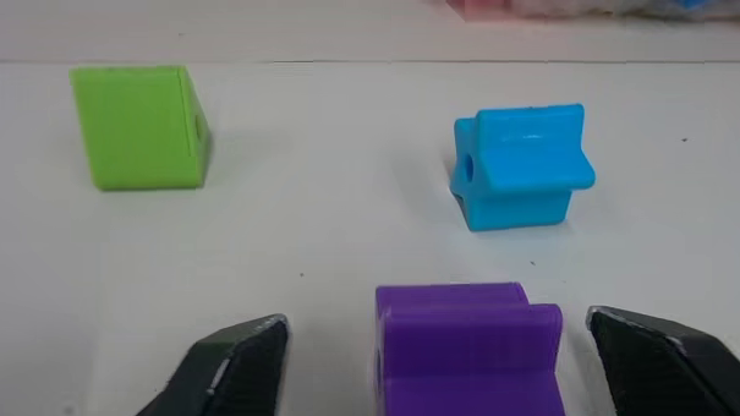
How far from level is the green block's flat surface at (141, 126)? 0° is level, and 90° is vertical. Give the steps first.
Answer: Normal (right, down, forward): (0.16, 0.26, -0.95)
Up: (0.04, -0.79, -0.61)
Result: 68°
